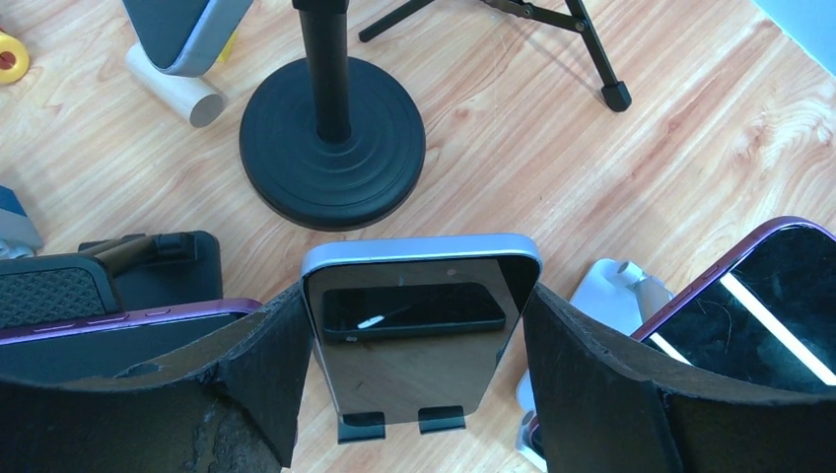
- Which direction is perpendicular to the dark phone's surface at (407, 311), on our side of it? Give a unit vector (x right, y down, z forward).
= (0.09, 0.76, -0.65)
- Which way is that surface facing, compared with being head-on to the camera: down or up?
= Down
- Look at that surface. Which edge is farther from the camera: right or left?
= Right
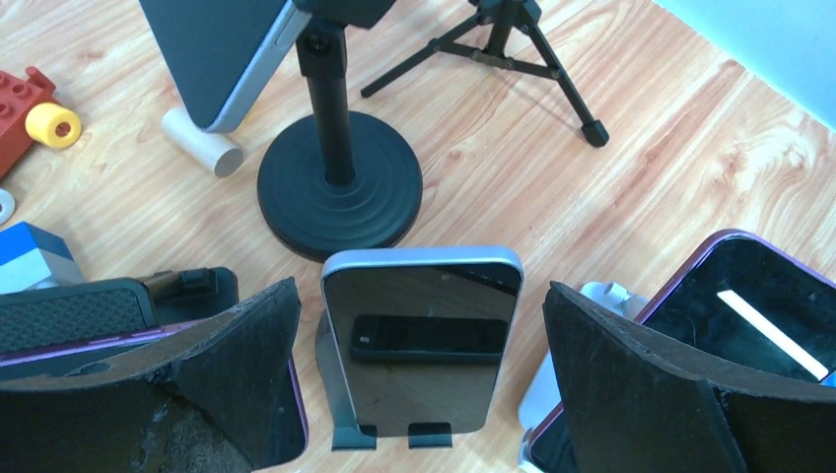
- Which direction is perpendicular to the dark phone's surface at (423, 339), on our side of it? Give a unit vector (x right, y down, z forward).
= (0.04, 0.70, -0.72)
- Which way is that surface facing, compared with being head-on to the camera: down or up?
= Down
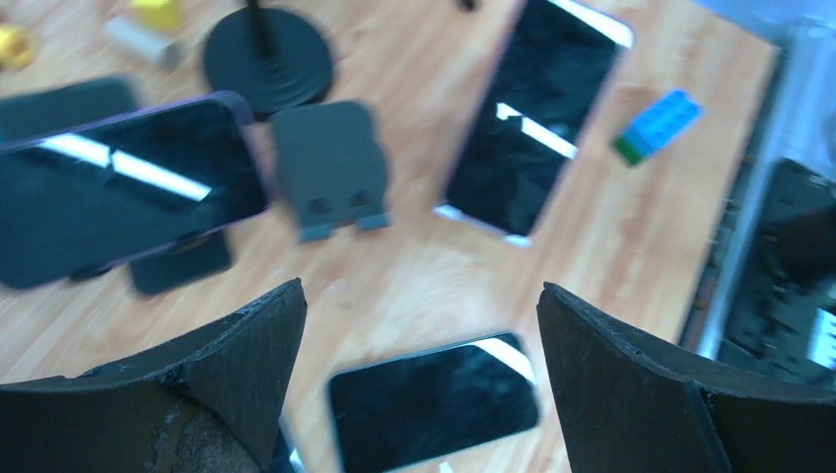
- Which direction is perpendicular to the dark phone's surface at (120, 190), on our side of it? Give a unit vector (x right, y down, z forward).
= (0.35, 0.25, -0.91)
